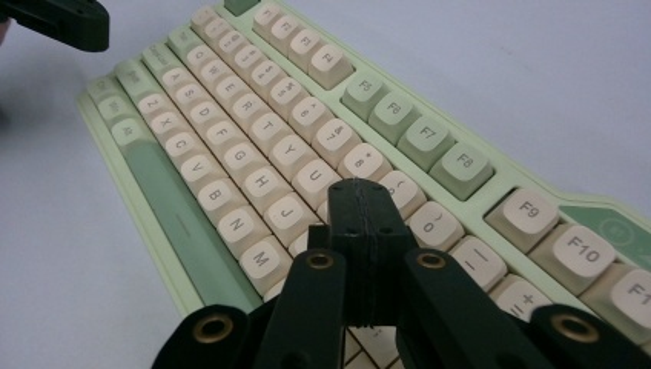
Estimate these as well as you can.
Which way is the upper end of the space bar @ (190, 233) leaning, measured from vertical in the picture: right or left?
left
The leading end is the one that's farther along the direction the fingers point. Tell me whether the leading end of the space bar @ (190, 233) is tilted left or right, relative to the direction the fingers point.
left
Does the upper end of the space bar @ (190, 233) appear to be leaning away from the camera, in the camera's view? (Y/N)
Y
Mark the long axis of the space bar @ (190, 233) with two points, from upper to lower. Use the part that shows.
(137, 145) and (242, 317)
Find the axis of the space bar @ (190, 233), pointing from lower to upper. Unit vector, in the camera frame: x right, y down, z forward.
[-0.62, -0.64, 0.46]
